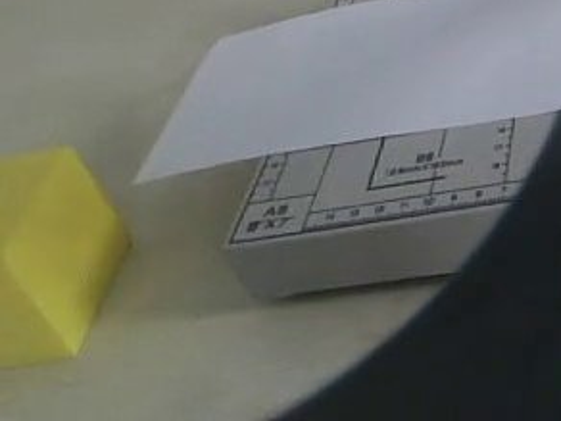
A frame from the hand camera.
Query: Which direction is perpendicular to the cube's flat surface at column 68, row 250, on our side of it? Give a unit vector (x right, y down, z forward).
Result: [0.90, -0.11, -0.42]
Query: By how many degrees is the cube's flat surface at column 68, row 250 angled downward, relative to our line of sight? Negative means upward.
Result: -8
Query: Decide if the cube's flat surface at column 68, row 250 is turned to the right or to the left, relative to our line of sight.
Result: To the right.
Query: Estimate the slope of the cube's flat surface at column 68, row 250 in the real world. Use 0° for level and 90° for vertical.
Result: 89 degrees.
